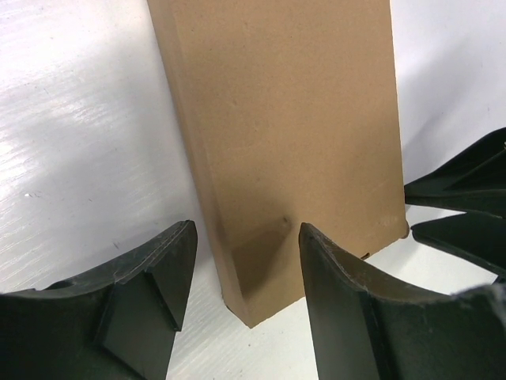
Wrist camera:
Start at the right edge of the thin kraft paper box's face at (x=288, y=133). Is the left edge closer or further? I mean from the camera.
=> closer
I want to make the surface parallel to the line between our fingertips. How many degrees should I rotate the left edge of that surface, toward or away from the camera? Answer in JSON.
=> {"turn": "away", "degrees": 30}
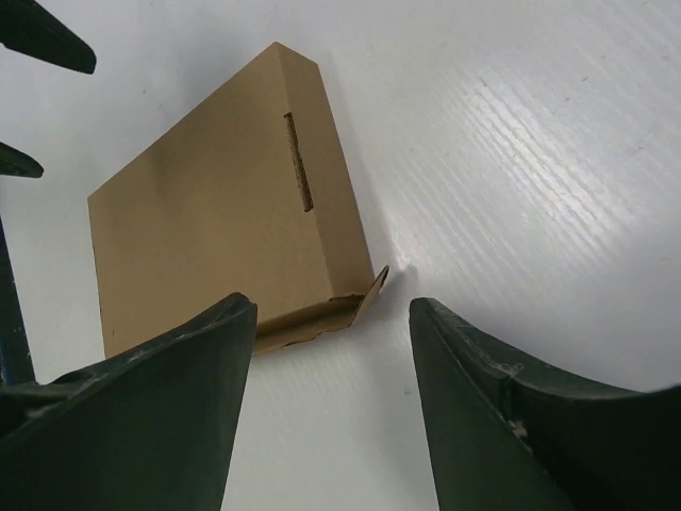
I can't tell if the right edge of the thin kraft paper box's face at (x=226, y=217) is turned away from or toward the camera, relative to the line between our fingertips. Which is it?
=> toward
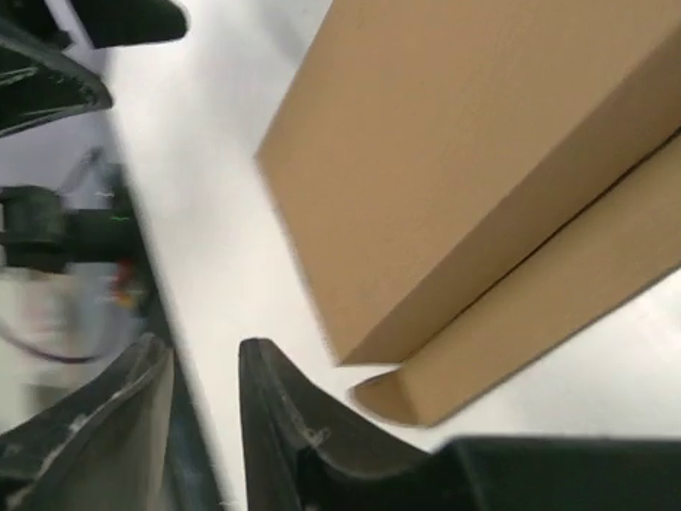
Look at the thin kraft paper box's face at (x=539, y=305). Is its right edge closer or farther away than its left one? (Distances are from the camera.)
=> closer
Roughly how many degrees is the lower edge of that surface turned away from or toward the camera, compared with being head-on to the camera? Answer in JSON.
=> {"direction": "away", "degrees": 4}
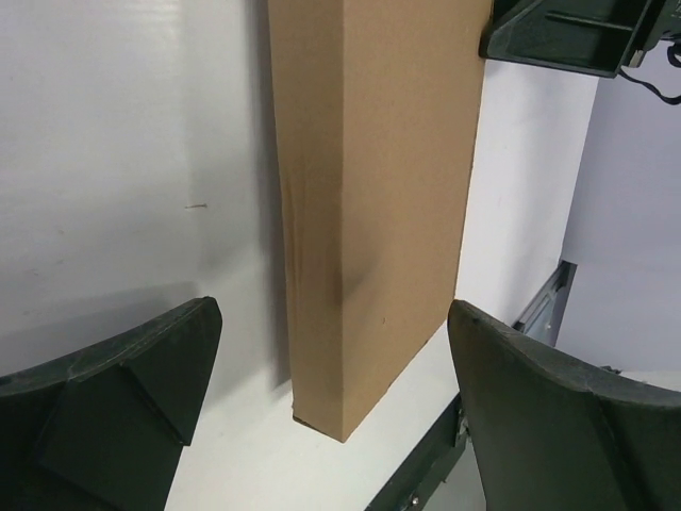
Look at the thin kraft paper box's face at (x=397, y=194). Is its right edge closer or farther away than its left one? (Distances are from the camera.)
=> farther away
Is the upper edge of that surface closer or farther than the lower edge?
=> closer
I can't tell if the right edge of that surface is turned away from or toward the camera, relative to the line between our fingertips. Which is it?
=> away
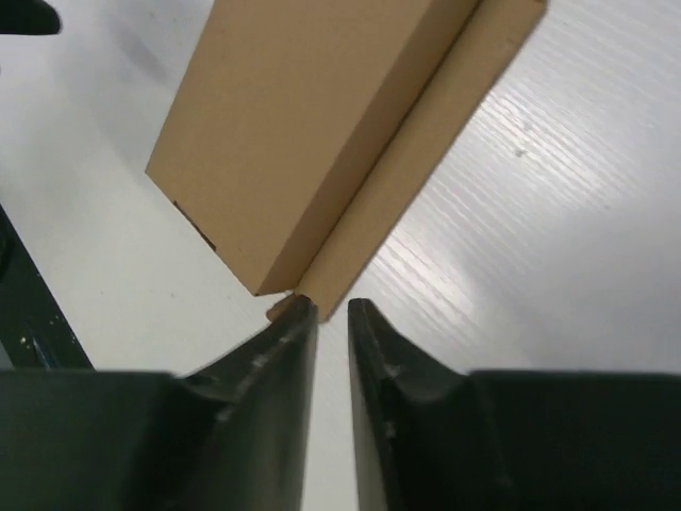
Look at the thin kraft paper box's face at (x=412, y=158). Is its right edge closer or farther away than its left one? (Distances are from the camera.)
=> closer
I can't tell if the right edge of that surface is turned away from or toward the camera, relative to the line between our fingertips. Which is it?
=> toward
